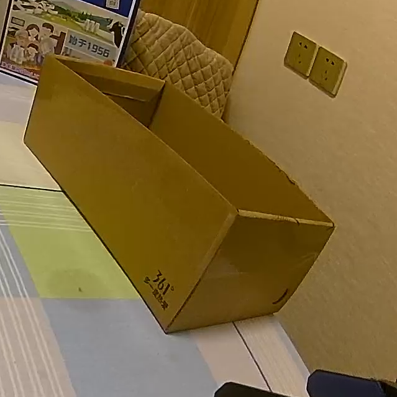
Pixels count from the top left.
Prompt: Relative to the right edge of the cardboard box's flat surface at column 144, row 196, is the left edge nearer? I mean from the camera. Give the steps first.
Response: Normal (right, down, forward): [-0.66, -0.02, -0.75]
Result: No

